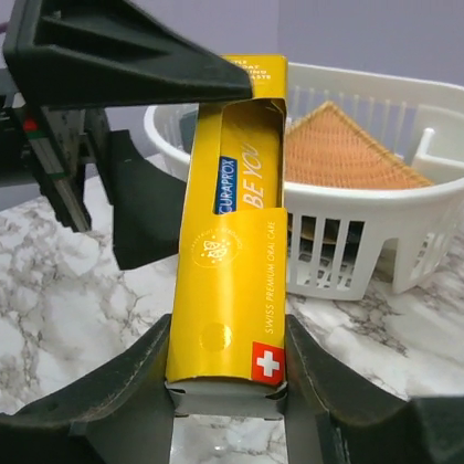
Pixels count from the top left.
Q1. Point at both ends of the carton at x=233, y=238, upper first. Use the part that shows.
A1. x=249, y=53 and x=218, y=416

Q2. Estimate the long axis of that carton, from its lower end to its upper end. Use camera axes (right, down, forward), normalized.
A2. x=0.07, y=-0.76, z=0.64

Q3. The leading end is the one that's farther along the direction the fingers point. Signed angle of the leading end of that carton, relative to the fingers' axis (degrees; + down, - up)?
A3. -5

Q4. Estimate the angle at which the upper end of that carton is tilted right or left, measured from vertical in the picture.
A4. 5 degrees right

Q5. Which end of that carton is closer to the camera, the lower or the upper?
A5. Lower

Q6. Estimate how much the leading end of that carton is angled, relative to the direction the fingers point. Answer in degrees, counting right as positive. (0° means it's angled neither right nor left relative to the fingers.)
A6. 3

